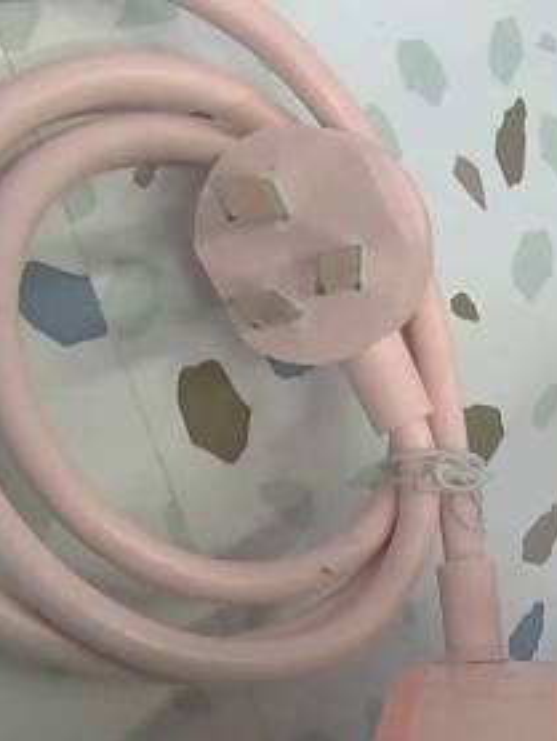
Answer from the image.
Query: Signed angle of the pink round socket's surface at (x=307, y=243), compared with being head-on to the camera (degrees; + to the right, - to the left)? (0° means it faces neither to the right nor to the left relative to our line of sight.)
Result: -18
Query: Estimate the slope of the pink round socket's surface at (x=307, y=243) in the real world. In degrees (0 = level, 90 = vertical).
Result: 61°
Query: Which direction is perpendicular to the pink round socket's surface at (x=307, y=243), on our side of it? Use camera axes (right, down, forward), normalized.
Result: (-0.33, 0.12, -0.94)
